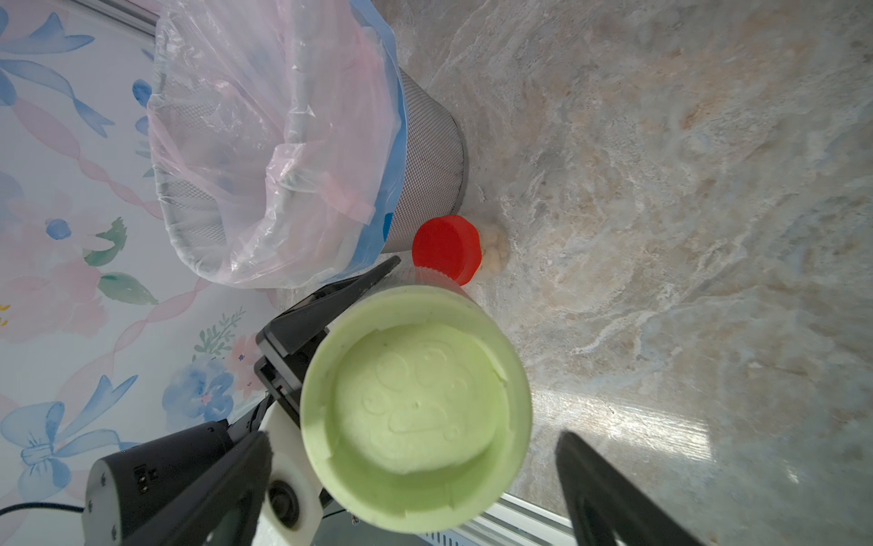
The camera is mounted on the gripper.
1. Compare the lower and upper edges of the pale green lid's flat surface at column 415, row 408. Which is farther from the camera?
The lower edge.
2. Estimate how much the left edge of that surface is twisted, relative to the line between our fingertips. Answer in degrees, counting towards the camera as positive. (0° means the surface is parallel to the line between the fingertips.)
-2
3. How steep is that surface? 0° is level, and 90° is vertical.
33 deg.
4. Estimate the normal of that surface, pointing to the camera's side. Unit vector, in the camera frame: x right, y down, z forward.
(0.03, 0.11, -0.99)
